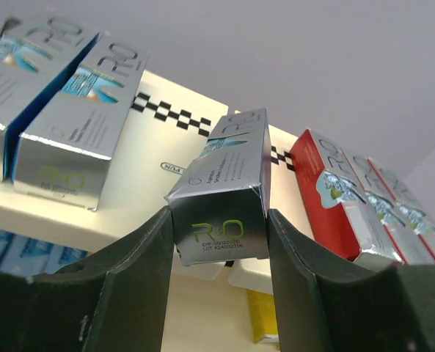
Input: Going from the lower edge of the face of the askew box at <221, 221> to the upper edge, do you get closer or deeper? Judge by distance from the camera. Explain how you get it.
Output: Normal (right, down, forward): [-0.13, 0.43, -0.89]
Result: closer
